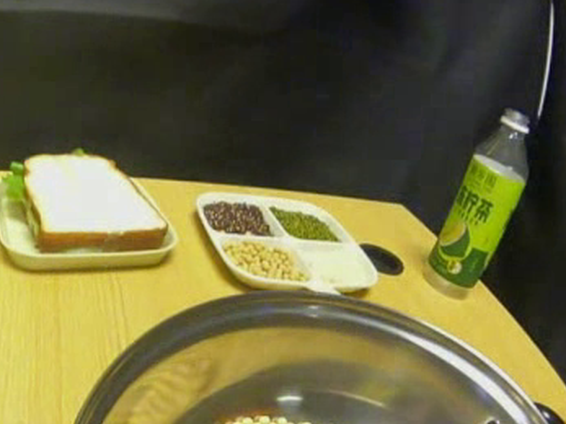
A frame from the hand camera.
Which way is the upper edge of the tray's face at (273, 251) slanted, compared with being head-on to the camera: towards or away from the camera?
away
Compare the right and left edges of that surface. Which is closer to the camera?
left
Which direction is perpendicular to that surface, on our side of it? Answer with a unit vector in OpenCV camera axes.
x=0.28, y=-0.87, z=-0.40
